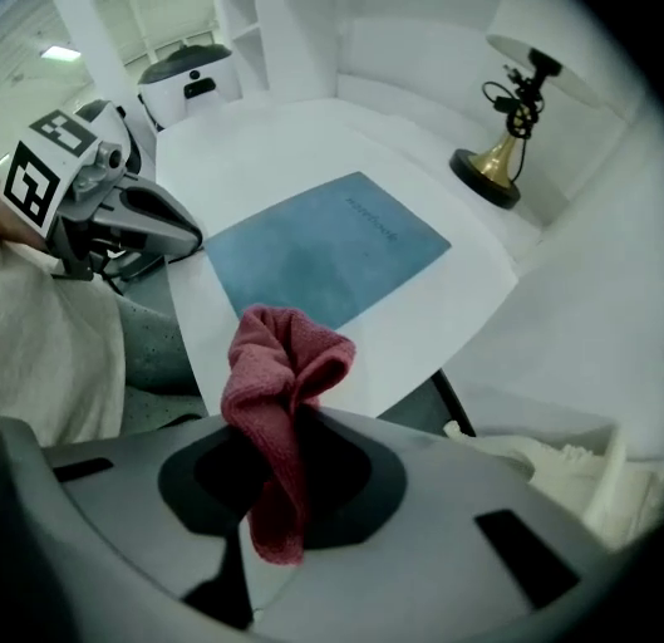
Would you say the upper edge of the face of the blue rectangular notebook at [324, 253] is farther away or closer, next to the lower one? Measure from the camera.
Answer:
Farther away.
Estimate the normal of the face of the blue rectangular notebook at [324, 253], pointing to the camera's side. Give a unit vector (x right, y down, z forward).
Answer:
(0.11, -0.31, -0.94)
